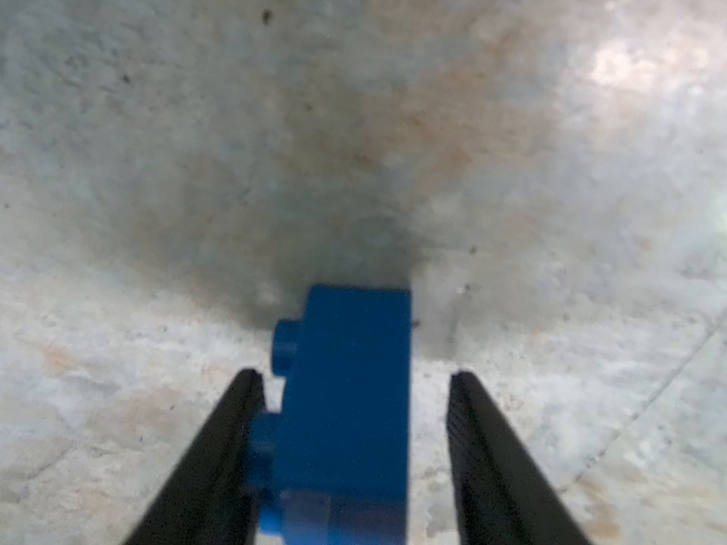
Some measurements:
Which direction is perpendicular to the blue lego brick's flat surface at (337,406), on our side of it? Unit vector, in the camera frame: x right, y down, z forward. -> [0.03, -0.65, -0.76]
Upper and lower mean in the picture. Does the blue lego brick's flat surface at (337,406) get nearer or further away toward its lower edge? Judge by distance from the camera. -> Nearer.
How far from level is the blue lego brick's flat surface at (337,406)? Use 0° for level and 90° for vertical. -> 90 degrees.
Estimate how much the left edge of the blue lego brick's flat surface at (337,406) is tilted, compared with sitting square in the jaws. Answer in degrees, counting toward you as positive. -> 1
